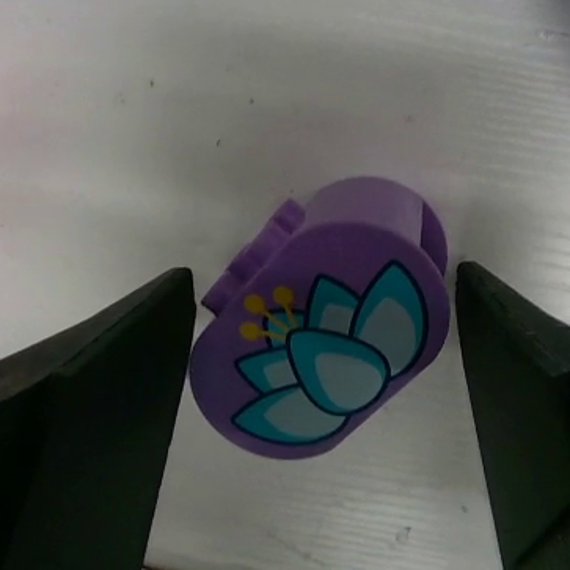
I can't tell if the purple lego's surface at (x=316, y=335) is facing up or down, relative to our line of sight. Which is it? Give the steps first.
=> Normal (right, down, forward): [-0.24, 0.43, -0.87]
Result: down
